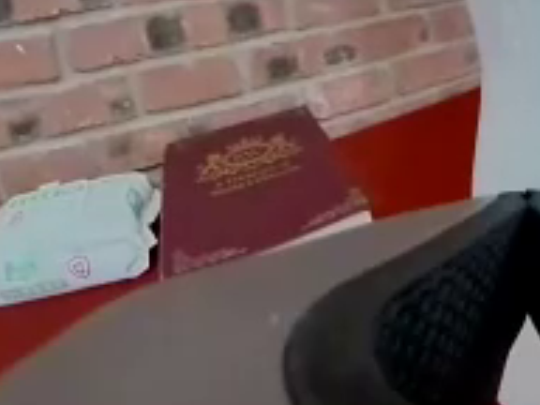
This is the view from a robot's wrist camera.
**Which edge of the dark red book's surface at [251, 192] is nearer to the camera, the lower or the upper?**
The lower edge.

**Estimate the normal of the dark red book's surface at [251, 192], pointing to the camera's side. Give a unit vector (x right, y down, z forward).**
(-0.28, -0.79, -0.54)

